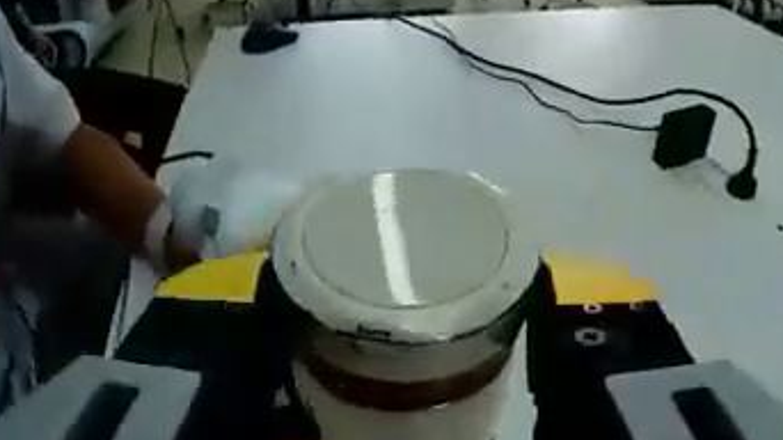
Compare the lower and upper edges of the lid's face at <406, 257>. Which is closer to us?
Lower.

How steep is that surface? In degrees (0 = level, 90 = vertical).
4°.

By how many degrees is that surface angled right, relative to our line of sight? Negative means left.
-1

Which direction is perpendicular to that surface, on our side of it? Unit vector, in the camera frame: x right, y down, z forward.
(-0.03, -0.69, -0.72)

